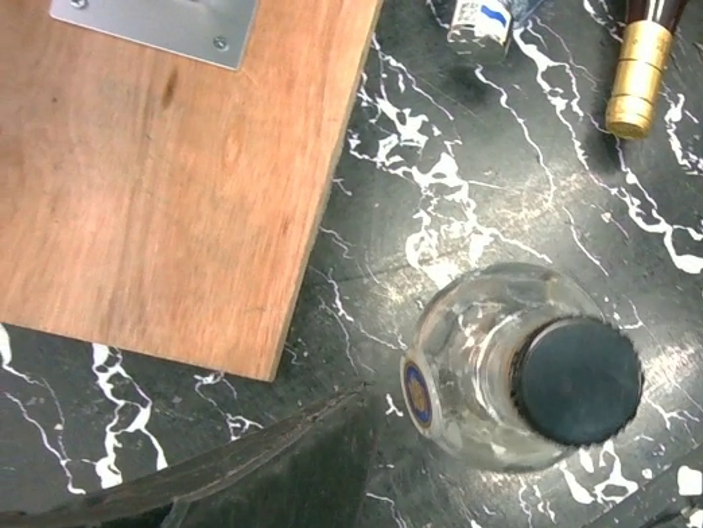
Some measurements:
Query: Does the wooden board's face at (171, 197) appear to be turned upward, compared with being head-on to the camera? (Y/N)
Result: Y
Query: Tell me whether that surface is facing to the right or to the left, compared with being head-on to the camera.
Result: Left
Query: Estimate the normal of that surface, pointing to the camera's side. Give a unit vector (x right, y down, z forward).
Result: [-0.16, -0.15, -0.98]
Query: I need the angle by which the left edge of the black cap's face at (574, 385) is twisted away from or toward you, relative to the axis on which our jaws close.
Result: 14° toward
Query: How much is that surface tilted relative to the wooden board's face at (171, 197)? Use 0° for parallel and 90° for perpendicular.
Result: 4°
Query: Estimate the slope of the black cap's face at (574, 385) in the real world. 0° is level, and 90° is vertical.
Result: 3°
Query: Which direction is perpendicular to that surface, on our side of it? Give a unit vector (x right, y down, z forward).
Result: [-0.10, -0.16, -0.98]
